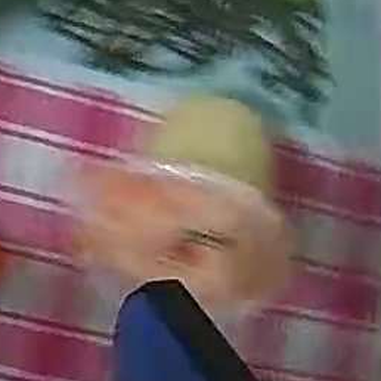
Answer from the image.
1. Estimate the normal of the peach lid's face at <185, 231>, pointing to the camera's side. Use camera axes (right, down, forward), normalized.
[-0.16, 0.68, -0.71]
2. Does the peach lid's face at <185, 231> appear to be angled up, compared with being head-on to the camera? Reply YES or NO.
NO
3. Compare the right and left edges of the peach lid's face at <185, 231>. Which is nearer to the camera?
right
